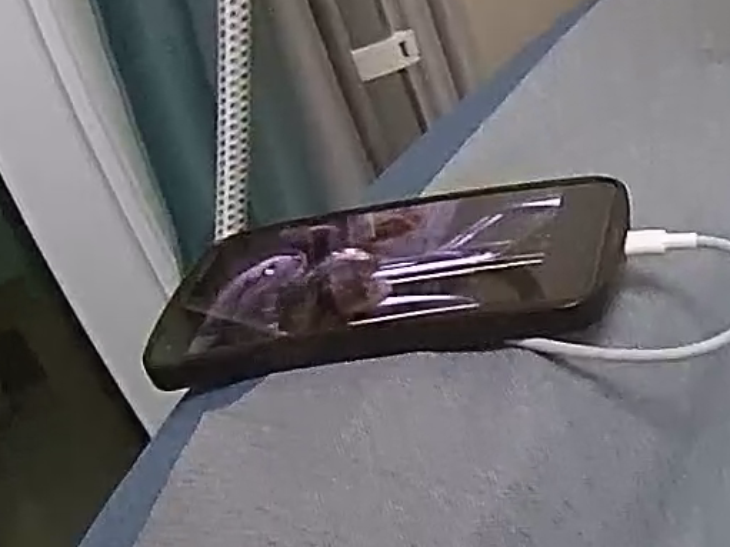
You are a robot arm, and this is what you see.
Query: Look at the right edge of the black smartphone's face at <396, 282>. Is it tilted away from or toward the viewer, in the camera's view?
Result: toward
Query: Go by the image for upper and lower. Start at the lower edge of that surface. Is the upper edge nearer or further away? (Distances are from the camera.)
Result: further away
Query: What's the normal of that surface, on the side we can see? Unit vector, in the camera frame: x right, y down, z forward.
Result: x=-0.29, y=-0.81, z=-0.51
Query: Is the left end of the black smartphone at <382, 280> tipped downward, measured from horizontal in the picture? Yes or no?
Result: yes
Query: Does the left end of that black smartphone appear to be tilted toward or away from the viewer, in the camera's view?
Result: away
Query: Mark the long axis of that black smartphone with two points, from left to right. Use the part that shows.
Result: <140, 338> and <631, 241>
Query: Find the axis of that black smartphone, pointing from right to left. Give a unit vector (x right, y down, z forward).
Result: x=-0.94, y=0.15, z=0.30
